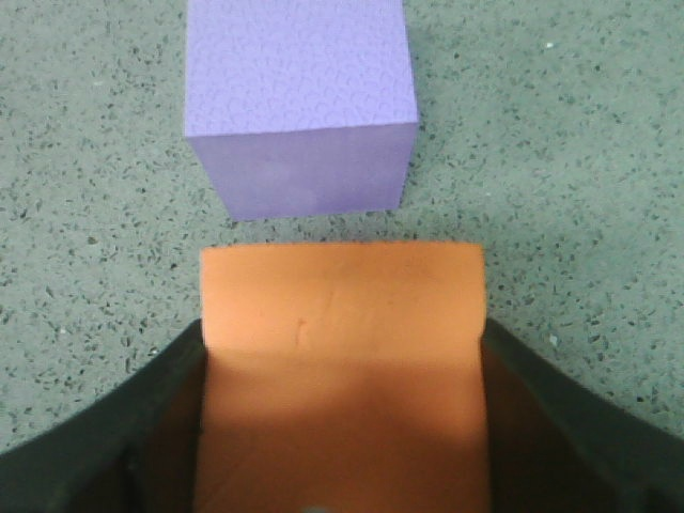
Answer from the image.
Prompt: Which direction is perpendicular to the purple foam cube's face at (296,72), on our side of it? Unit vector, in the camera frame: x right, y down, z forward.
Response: x=-0.03, y=-0.31, z=-0.95

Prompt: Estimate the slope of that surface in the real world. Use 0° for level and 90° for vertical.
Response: 1°

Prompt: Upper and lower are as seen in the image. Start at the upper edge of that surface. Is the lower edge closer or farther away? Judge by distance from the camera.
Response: closer

